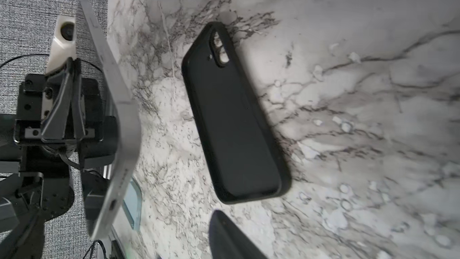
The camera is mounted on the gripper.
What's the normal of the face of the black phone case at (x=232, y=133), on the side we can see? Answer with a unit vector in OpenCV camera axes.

(-0.74, 0.06, -0.67)

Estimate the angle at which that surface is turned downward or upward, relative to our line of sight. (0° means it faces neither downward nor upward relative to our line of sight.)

down by 6 degrees

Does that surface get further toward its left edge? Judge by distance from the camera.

yes

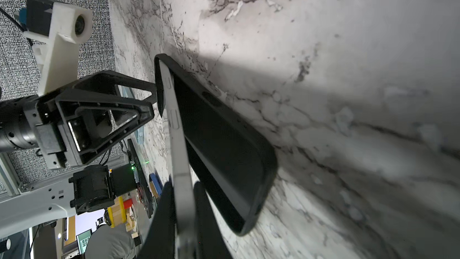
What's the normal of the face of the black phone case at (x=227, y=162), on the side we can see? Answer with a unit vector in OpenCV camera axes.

(-0.73, 0.30, -0.61)

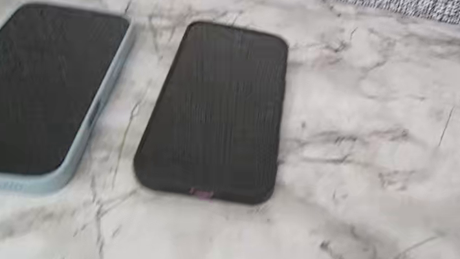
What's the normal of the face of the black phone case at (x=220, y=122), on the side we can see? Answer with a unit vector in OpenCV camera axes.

(0.06, -0.74, -0.67)

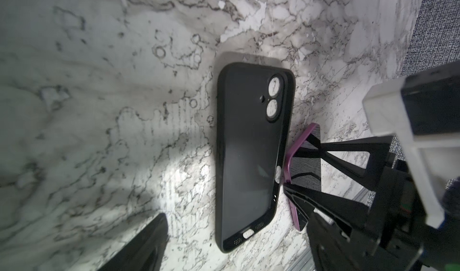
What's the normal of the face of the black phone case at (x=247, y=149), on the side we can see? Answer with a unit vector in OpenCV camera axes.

(0.57, 0.28, -0.77)

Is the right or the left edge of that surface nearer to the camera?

left

